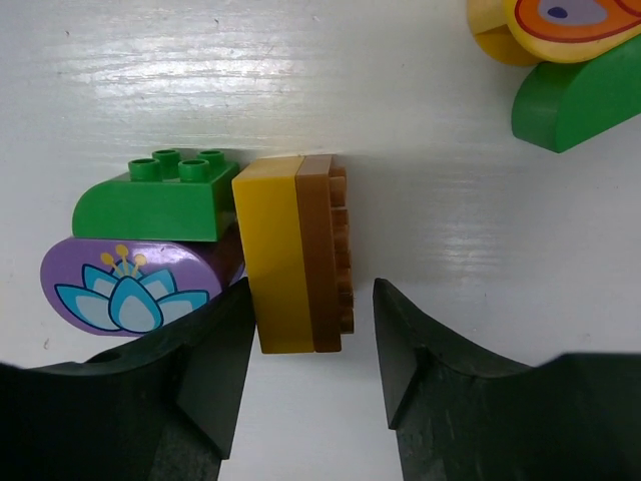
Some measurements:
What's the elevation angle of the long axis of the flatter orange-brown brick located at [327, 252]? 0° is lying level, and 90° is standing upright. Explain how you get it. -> Ends: upper [319, 155]; lower [335, 351]
Axis, lower to upper (right, down, forward): x=-0.08, y=-0.93, z=-0.35
Up: x=-0.06, y=0.39, z=-0.92
Result: 2°
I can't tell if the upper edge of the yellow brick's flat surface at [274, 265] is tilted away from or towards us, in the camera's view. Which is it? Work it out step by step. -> Normal (right, down, forward): x=-0.09, y=0.37, z=-0.93
Result: Towards us
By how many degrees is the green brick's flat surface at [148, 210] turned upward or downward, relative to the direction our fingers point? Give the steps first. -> Normal (right, down, forward): x=-0.09, y=0.32, z=-0.94
Fingers: x=0.02, y=-0.77, z=0.64
Result: 31° upward
